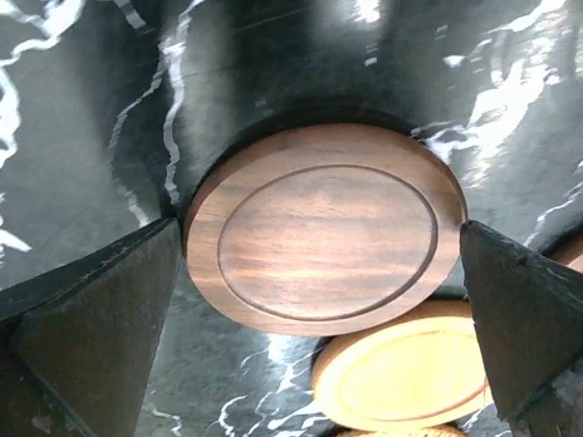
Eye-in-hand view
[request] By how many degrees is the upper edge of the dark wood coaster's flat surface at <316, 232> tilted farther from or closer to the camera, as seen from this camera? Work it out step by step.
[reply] Normal (right, down, forward): [0.06, 0.67, -0.74]
Result: Closer by 44 degrees
